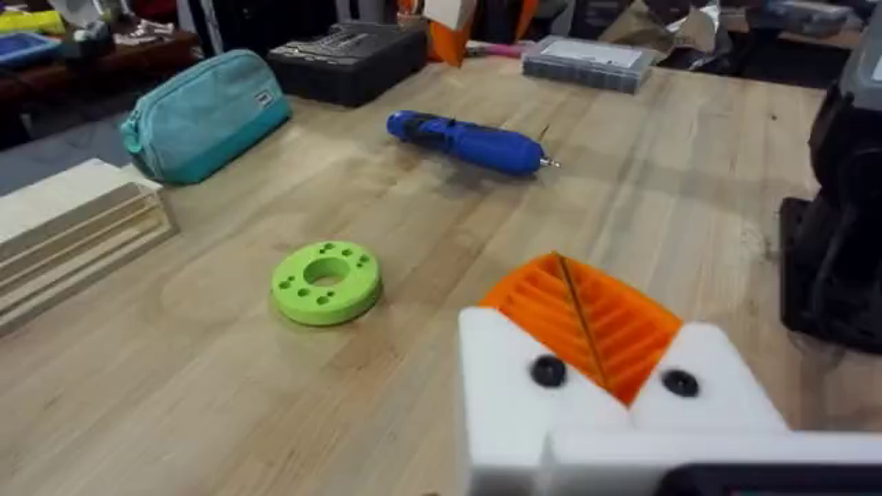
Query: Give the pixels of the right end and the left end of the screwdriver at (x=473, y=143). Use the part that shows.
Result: (x=558, y=166) and (x=387, y=119)
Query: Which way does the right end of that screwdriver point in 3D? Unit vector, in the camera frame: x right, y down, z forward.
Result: (0.82, 0.33, -0.47)
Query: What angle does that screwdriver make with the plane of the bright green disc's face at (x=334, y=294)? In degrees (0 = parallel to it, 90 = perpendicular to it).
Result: 1 deg.
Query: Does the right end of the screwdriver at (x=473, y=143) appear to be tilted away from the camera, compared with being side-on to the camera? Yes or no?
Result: No.
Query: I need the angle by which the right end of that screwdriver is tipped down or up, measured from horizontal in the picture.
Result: Down by 15 deg.
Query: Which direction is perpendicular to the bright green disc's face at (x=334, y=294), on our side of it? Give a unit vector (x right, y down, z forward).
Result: (-0.01, -0.79, -0.62)
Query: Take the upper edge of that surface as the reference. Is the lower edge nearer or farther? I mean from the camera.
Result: Nearer.
